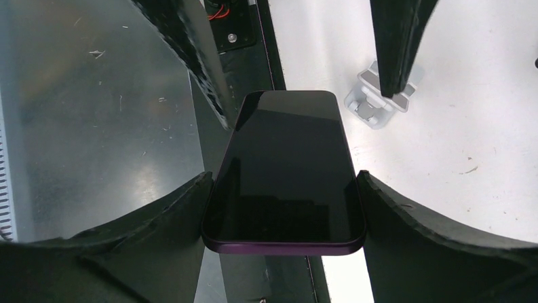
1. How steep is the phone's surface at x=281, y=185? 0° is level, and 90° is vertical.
52 degrees
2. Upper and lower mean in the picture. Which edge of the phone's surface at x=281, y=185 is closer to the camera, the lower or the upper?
Lower
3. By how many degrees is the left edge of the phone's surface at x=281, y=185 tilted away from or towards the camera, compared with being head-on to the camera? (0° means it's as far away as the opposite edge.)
Away by 3 degrees
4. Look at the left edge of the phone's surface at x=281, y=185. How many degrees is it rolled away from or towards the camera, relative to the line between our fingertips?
Away by 1 degree
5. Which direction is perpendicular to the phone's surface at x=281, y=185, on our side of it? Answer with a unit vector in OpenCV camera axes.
x=-0.05, y=-0.81, z=-0.58
